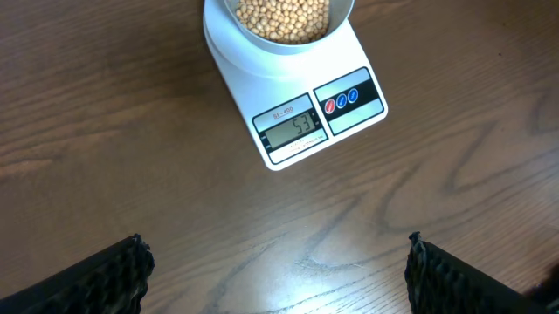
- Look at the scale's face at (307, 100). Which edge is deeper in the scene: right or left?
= Right.
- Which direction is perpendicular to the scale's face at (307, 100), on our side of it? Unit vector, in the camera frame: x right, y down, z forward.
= x=0.15, y=0.03, z=-0.99
